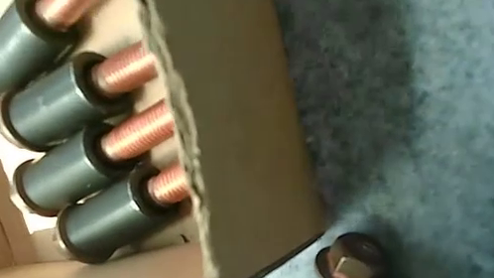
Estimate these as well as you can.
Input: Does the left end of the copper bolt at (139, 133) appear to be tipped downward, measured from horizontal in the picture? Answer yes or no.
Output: Yes
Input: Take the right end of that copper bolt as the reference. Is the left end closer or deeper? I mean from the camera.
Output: Deeper
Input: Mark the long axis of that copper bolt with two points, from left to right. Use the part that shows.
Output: (105, 153) and (173, 114)
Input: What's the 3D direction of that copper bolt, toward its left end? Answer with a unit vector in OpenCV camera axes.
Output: x=-0.78, y=0.40, z=0.48
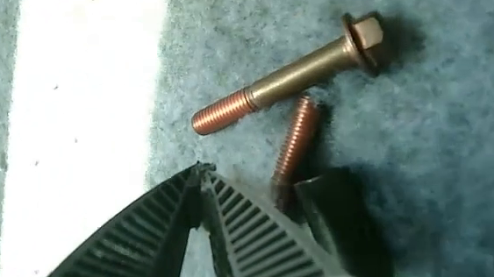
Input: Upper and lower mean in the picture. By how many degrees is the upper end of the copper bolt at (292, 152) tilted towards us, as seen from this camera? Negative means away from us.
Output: 8
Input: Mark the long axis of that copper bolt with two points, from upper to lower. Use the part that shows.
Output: (312, 98) and (272, 207)
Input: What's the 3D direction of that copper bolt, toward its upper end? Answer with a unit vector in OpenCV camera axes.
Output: x=0.33, y=-0.93, z=-0.14
